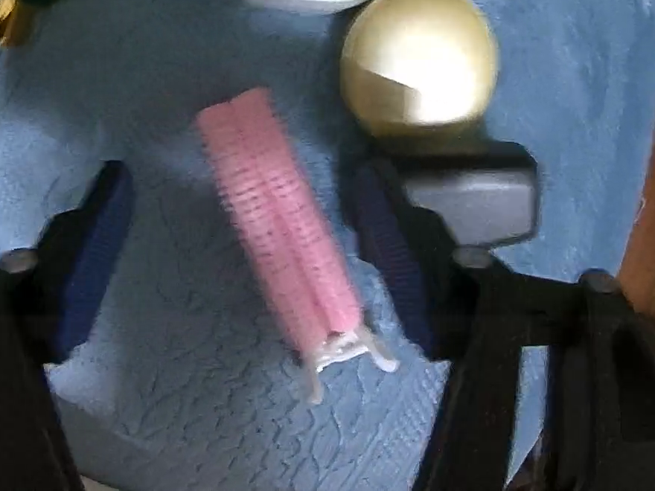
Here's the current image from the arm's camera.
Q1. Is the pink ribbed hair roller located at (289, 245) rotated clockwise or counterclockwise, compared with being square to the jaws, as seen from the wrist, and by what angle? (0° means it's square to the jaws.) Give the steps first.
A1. Ends: upper (228, 98); lower (352, 389)
Axis, lower to upper (right, down, forward): [-0.36, -0.88, -0.30]
Fingers: [-0.15, -0.63, 0.76]
Result: 24 degrees CCW

